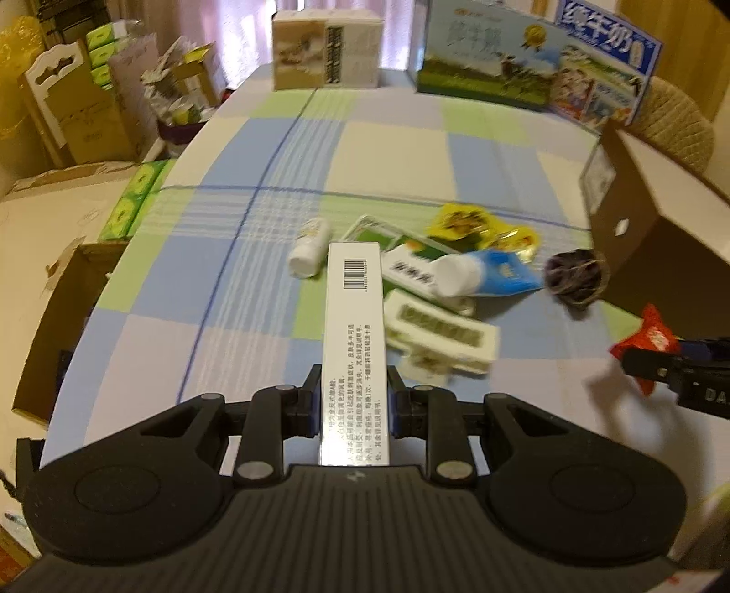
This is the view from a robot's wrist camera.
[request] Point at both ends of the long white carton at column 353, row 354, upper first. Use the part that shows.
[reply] column 350, row 241 and column 356, row 466
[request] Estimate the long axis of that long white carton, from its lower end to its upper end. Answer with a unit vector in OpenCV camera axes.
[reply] (-0.04, -0.83, 0.56)
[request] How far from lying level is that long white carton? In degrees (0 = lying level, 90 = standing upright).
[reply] 0°
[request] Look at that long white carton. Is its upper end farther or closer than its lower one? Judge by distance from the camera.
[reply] farther
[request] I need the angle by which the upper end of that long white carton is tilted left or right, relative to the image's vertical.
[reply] left by 1°
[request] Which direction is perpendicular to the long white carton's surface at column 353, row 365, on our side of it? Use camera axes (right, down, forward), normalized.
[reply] (0.01, -0.56, -0.83)
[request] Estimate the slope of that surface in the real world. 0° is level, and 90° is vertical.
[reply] 4°
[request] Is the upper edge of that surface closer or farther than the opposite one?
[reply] farther
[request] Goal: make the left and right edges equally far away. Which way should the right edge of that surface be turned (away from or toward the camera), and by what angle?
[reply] turn it away from the camera by 1°
